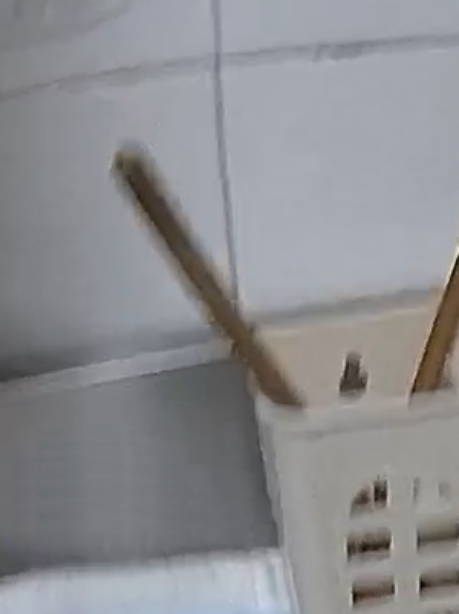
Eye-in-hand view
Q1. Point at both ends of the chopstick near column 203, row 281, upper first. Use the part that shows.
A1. column 119, row 149 and column 292, row 411

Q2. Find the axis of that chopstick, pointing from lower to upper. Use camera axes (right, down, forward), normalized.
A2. [-0.46, -0.68, -0.57]

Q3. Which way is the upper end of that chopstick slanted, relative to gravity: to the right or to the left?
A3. Left.

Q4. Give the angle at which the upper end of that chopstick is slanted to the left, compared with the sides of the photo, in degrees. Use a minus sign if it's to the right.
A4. 33

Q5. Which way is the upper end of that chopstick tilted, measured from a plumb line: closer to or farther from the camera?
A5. Closer.

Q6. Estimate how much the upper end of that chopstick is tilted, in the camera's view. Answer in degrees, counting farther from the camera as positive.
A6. -34

